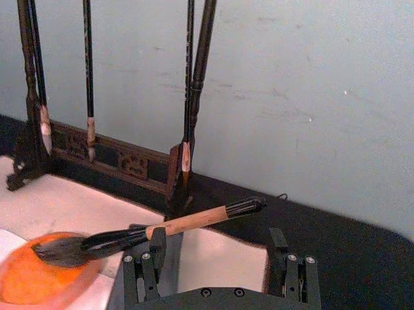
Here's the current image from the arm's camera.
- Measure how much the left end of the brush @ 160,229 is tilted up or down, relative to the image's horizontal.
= down by 15°
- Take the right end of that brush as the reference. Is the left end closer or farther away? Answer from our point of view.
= farther away
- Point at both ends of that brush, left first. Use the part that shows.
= 33,264 and 264,201
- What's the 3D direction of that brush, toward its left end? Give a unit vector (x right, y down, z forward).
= (-0.93, 0.30, 0.19)
